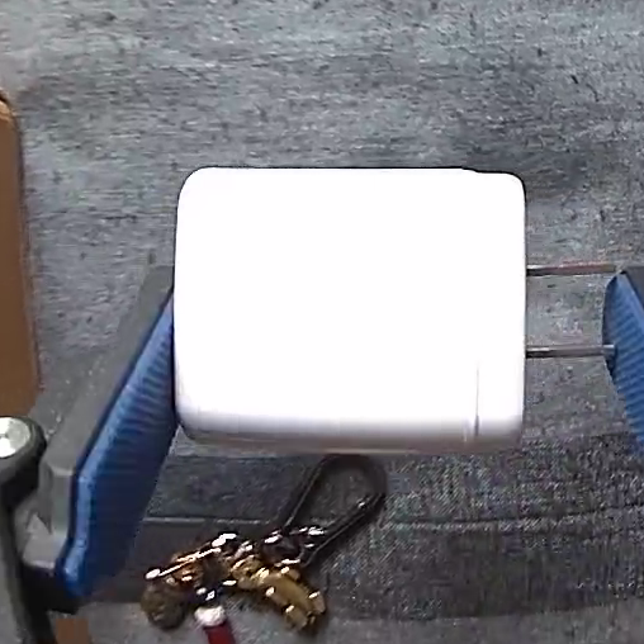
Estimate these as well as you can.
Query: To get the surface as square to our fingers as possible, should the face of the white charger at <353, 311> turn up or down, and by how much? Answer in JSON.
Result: {"turn": "down", "degrees": 27}
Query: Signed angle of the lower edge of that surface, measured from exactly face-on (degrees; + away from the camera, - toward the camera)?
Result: 4
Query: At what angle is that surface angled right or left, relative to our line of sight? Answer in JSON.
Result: {"direction": "left", "degrees": 6}
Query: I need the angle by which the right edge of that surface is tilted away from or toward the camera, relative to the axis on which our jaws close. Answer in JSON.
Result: {"direction": "toward", "degrees": 2}
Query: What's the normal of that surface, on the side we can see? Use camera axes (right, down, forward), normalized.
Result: x=-0.15, y=0.09, z=-0.98
